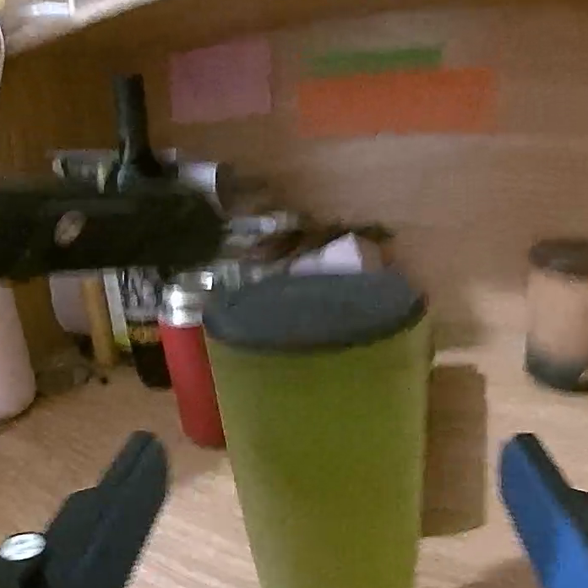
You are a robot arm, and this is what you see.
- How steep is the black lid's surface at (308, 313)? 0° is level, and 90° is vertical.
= 2 degrees
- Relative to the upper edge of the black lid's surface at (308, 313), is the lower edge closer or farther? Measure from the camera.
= closer
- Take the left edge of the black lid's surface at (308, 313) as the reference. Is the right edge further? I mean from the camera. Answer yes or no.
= no
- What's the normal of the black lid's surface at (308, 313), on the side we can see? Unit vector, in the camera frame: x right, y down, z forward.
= (-0.09, -0.93, -0.34)
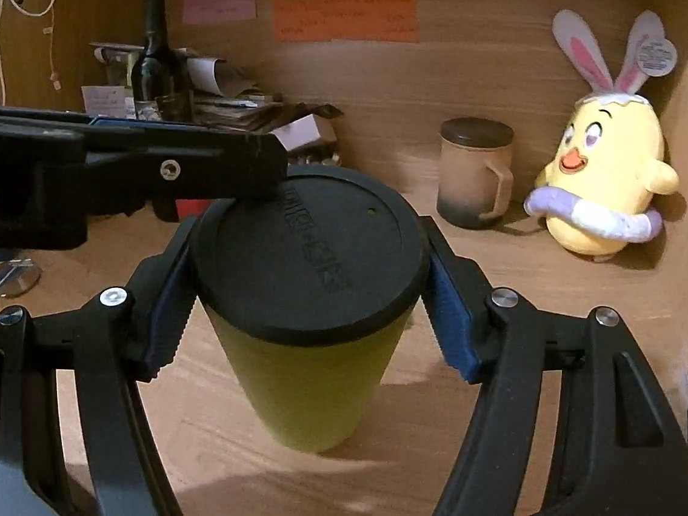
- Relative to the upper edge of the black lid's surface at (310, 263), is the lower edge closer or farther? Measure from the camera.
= closer
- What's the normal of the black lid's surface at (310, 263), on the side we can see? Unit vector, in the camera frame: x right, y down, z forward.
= (0.02, -0.63, -0.78)
